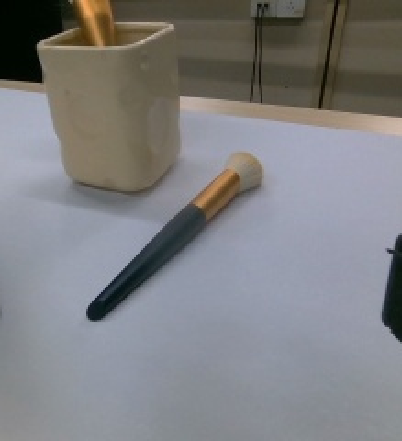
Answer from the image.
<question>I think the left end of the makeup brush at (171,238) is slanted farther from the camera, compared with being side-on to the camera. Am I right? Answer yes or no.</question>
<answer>No.</answer>
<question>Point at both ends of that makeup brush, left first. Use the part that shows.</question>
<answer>(87,317) and (255,158)</answer>
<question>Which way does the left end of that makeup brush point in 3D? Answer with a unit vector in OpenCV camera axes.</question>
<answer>(-0.57, 0.55, -0.61)</answer>
